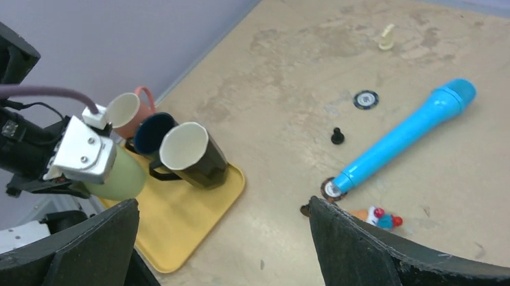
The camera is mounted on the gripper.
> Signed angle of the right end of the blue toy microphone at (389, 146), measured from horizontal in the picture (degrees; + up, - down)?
38
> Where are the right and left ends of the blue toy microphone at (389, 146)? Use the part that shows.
(471, 83) and (324, 197)
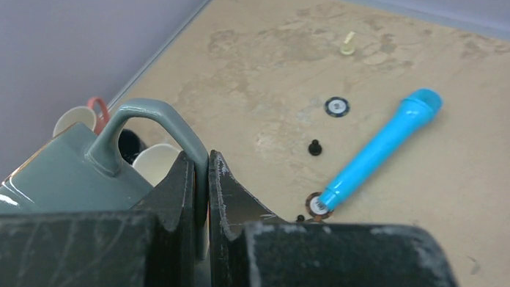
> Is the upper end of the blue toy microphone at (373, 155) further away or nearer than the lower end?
further away
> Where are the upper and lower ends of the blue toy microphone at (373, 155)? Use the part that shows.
(434, 91) and (318, 212)
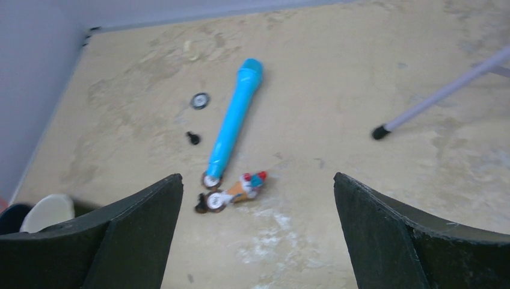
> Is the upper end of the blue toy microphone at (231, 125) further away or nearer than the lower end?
further away
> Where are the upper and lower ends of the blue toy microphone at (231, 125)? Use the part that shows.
(255, 59) and (208, 189)
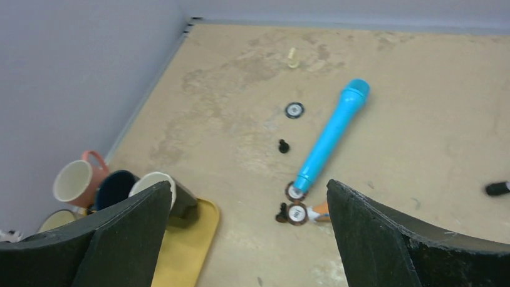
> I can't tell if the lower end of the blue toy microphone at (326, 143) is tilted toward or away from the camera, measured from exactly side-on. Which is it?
toward
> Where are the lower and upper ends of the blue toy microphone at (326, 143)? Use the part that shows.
(291, 201) and (364, 81)
